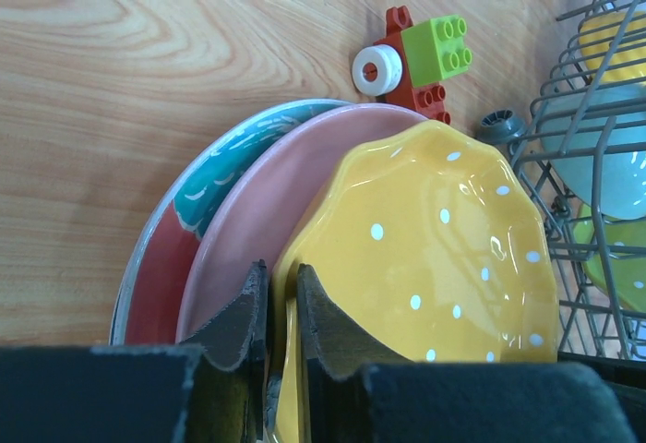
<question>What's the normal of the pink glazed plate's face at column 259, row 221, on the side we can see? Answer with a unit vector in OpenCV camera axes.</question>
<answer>(0.71, 0.03, -0.71)</answer>
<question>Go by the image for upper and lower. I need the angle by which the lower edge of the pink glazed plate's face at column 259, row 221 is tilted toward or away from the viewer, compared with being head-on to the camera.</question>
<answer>Away by 2 degrees.</answer>
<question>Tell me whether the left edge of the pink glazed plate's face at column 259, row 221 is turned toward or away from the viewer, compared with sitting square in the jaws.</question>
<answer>Toward.</answer>
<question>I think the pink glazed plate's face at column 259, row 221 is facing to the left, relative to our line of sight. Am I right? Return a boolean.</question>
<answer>False</answer>
